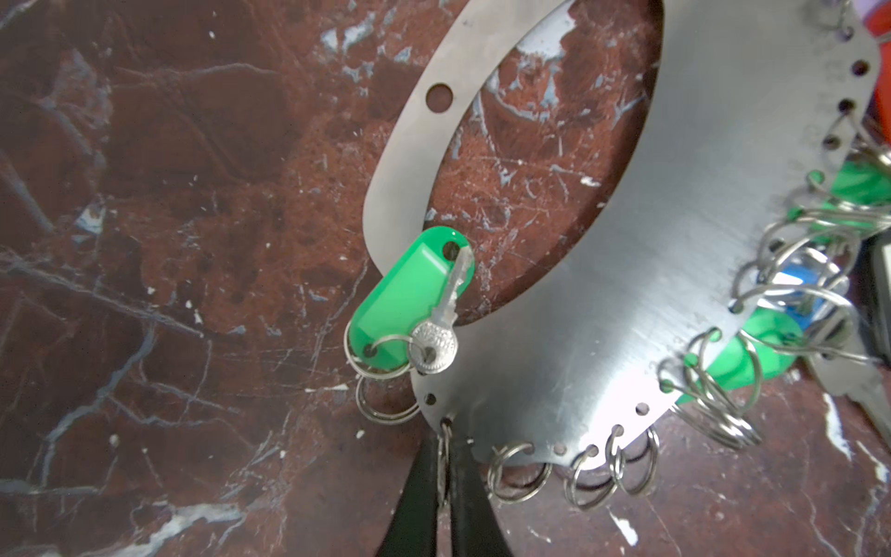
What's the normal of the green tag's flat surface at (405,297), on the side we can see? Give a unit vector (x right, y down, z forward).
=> (0.03, 0.04, -1.00)
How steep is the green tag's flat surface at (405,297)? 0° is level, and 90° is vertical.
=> 6 degrees
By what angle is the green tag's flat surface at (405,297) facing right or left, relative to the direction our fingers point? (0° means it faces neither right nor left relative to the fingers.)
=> right by 1 degree
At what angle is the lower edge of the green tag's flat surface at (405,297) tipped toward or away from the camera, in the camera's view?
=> away by 6 degrees
